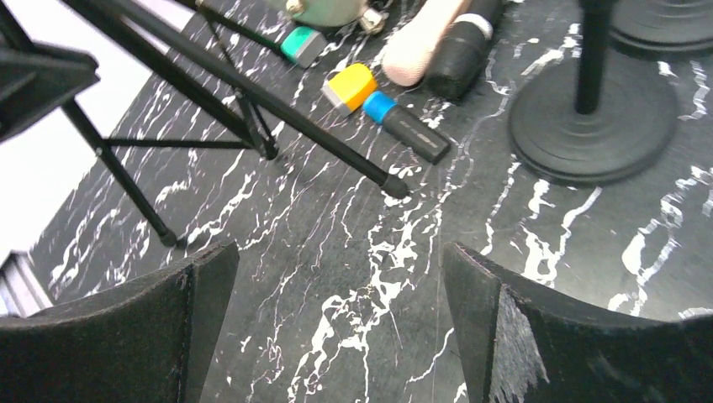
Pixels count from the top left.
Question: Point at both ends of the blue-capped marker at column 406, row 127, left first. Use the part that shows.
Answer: column 367, row 98 and column 444, row 155

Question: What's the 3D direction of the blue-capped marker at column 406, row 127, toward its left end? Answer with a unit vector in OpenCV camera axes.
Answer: [-0.61, -0.61, 0.51]

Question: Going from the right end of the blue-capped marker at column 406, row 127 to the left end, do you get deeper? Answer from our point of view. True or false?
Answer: true

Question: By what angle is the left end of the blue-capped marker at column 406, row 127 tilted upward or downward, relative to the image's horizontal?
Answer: up by 37°

